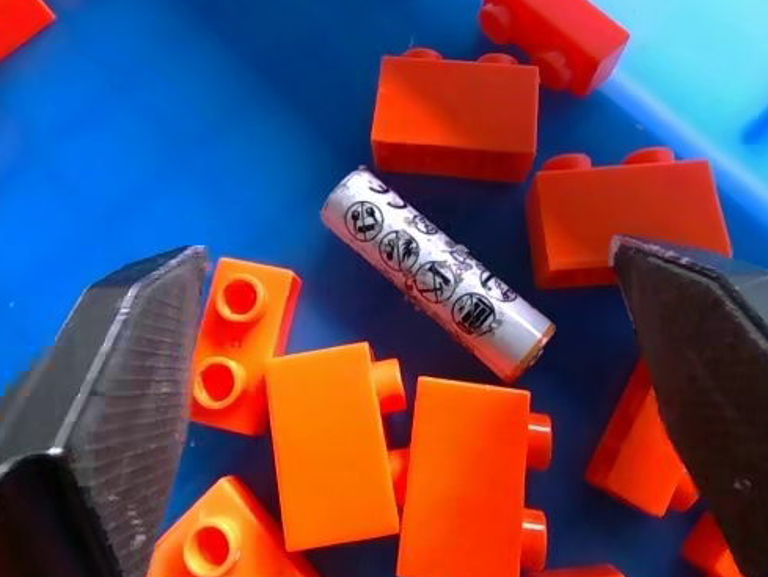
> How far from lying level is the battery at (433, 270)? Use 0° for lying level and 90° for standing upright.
2°
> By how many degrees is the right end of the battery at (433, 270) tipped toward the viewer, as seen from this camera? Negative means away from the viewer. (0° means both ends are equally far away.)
8
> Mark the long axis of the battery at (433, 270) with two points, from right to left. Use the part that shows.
(535, 358) and (337, 186)
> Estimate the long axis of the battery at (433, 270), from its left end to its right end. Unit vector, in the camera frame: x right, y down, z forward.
(0.73, 0.66, -0.17)
